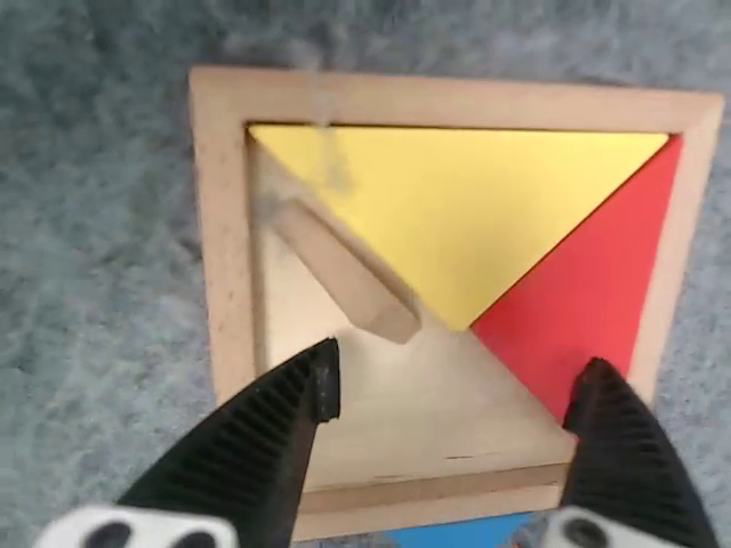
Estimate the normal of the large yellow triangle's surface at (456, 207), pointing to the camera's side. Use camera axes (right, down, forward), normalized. [0.17, 0.30, -0.94]
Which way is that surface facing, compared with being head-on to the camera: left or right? right
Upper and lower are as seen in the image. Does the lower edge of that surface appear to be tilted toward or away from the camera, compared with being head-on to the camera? away
